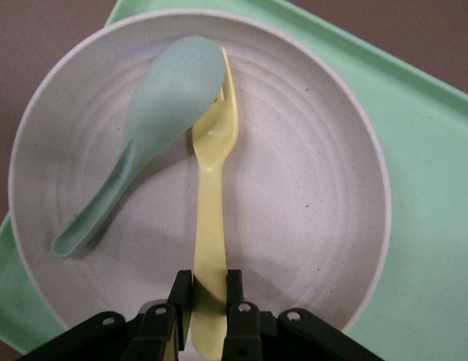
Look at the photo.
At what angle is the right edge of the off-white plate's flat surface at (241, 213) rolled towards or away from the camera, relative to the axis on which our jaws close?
Towards the camera by 5 deg

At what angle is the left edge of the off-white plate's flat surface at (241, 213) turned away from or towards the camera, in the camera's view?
Away from the camera by 2 deg

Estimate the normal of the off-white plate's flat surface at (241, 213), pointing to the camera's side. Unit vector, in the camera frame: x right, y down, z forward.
x=-0.06, y=0.06, z=-1.00

